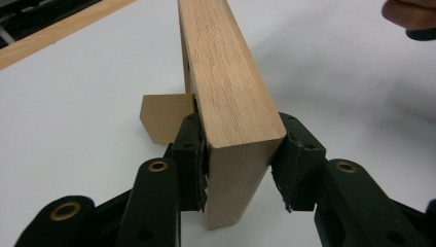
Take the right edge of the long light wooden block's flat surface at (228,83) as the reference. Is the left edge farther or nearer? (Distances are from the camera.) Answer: Nearer.
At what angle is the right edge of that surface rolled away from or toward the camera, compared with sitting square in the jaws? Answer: 5° away.
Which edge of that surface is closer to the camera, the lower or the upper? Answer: Lower.
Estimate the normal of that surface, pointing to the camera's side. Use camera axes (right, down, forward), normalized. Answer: (0.08, -0.58, -0.81)
